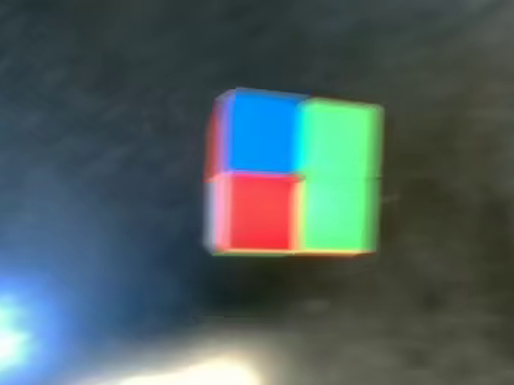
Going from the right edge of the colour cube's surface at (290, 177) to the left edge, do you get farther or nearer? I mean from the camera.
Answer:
Nearer
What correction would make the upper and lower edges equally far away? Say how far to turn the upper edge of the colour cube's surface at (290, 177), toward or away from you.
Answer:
Turn it 6° toward me
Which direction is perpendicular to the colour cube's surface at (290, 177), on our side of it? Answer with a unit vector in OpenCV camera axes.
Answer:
(0.14, -0.08, -0.99)
